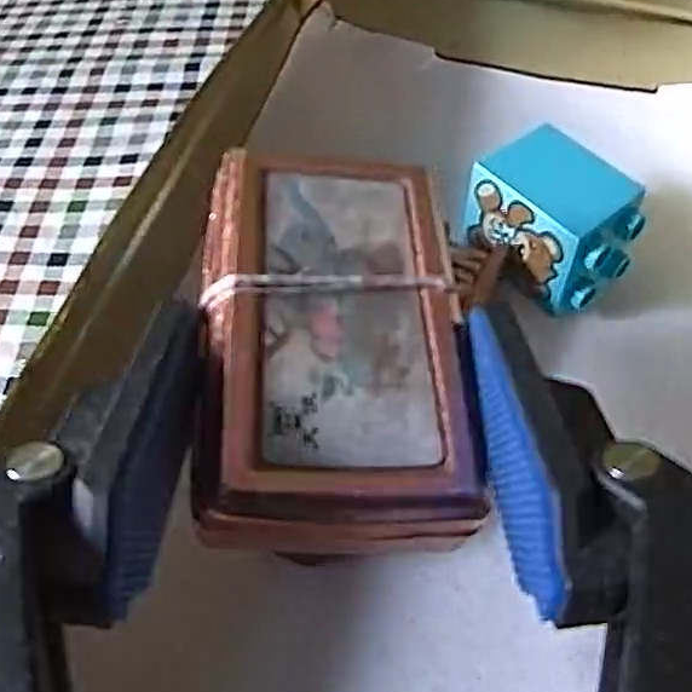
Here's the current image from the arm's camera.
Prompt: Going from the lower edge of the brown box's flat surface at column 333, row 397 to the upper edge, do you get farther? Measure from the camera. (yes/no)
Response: Yes

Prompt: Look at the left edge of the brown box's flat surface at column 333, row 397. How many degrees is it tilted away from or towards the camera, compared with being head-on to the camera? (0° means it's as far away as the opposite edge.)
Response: 7° towards the camera

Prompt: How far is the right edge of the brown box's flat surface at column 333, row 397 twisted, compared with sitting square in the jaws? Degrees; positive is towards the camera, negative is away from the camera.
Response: -5

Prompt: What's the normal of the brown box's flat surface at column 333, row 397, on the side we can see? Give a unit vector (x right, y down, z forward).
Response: x=0.12, y=-0.47, z=-0.88

